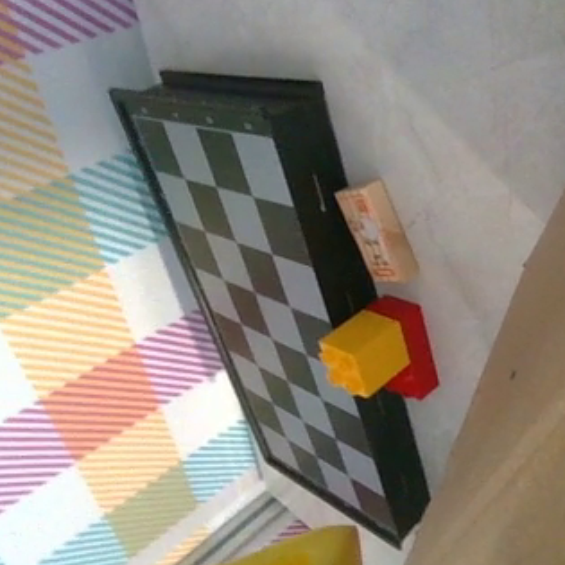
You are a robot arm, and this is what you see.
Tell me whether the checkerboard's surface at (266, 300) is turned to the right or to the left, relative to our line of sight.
Left.

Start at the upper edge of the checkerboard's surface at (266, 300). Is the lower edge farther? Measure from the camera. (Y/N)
Y

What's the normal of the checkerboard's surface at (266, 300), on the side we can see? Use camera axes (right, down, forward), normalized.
(-0.76, 0.49, -0.44)

